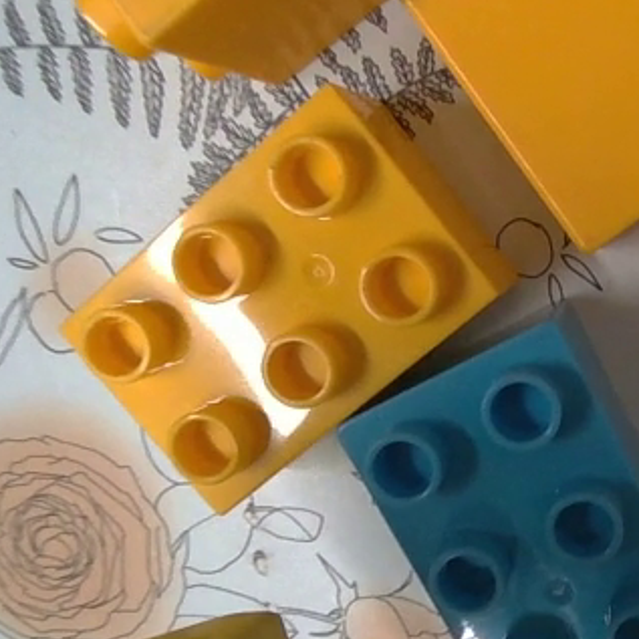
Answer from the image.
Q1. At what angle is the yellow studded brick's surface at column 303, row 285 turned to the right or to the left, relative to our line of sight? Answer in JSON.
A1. {"direction": "left", "degrees": 23}

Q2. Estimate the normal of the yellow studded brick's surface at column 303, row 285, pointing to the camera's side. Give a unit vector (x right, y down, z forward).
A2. x=-0.37, y=0.16, z=-0.92

